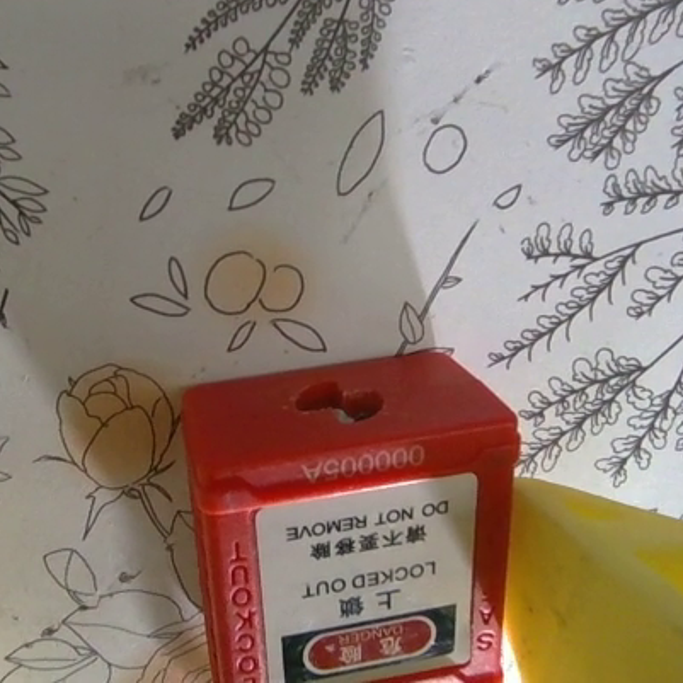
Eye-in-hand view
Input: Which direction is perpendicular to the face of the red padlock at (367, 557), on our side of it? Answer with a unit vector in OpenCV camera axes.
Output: (0.31, 0.38, -0.87)
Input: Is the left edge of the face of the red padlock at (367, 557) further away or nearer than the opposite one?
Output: nearer
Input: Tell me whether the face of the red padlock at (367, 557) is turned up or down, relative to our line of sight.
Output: down
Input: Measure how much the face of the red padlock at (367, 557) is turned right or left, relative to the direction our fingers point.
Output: right by 8°
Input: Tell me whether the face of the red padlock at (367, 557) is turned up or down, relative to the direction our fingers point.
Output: up
